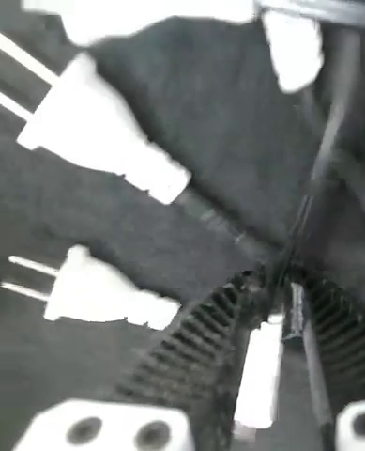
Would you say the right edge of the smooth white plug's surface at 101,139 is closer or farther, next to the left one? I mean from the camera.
Closer
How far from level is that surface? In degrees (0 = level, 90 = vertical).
9°
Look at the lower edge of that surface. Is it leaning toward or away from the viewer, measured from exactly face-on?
Away from the viewer
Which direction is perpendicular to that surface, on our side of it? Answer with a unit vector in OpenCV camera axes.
x=-0.10, y=0.58, z=-0.81
